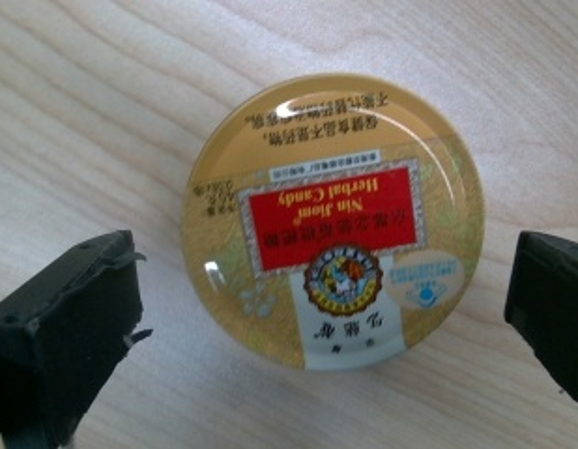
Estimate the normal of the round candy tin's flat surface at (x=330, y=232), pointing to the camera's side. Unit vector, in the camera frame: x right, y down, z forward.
[0.04, 0.21, -0.98]

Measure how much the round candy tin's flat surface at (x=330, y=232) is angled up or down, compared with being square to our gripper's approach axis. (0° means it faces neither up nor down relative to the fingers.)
Up by 6°

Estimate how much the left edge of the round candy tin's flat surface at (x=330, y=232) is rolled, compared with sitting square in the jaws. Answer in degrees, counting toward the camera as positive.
2

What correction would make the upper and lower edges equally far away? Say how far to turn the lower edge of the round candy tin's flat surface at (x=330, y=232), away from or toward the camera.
Turn it toward the camera by 13°

